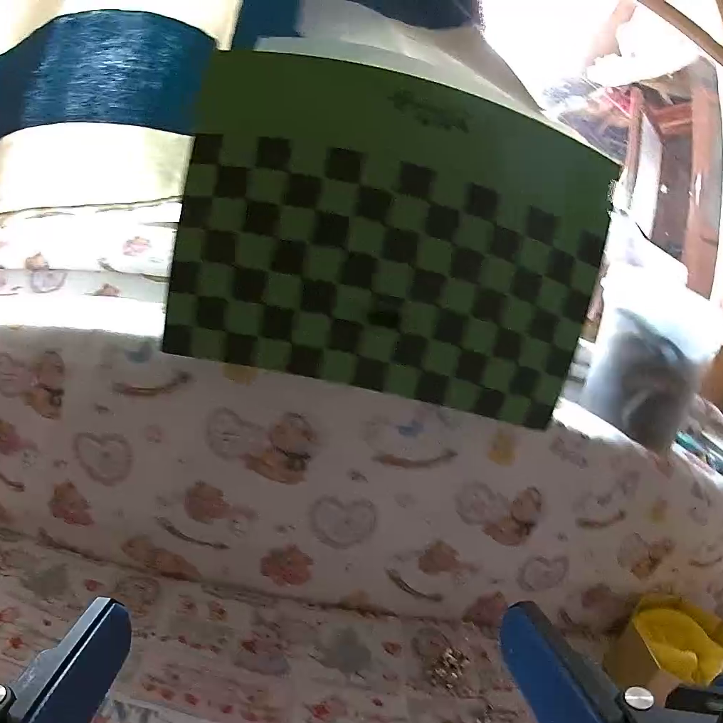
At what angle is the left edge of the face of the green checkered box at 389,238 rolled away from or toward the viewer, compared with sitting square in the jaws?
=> 2 degrees away.
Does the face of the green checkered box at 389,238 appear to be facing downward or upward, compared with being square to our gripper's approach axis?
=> Down.
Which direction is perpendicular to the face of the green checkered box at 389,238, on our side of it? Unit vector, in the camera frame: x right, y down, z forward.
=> x=0.07, y=0.26, z=-0.96
